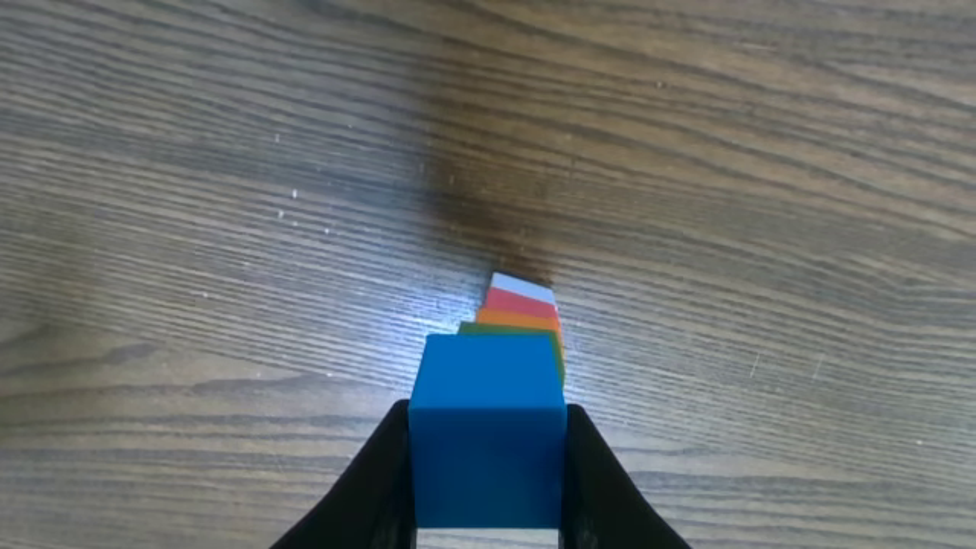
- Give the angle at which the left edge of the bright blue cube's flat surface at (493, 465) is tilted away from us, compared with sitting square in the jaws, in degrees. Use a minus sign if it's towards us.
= -4
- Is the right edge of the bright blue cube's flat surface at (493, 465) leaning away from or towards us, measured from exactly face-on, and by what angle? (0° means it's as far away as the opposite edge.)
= 0°
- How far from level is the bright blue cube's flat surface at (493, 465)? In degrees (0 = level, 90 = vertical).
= 2°
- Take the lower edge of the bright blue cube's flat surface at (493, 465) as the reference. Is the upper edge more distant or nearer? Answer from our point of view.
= nearer
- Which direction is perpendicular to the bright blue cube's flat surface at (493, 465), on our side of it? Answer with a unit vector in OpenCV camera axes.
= [-0.01, 0.20, -0.98]
